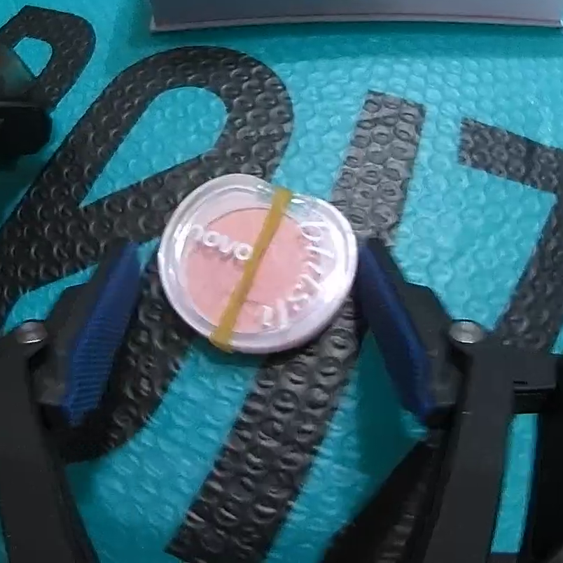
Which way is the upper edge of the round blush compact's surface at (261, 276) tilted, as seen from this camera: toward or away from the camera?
Away.

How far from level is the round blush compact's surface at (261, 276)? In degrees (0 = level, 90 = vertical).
10°.

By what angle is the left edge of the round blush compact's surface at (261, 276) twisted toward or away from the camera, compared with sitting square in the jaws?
9° away.

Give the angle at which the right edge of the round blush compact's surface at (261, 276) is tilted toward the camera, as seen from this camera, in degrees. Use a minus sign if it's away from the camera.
7

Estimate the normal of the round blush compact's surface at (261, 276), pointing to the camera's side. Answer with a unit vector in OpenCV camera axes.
(-0.08, -0.17, -0.98)

